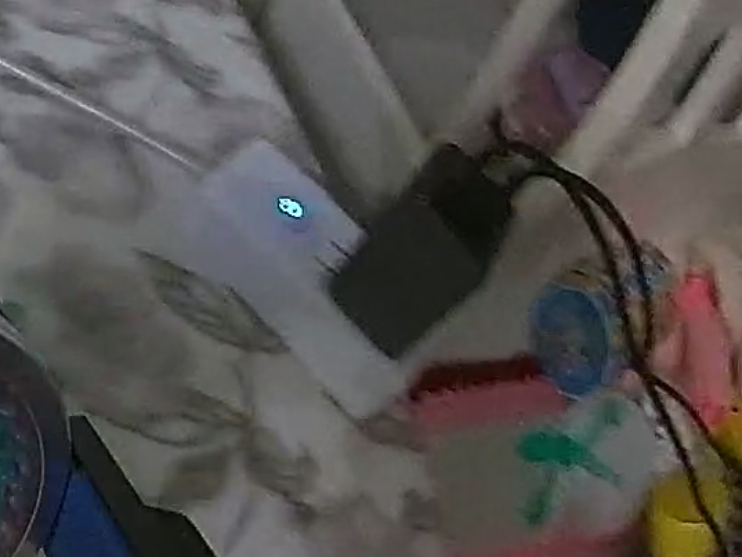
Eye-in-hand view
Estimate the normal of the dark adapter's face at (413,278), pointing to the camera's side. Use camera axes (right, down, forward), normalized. x=-0.49, y=0.53, z=-0.69
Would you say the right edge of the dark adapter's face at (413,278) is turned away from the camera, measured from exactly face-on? no
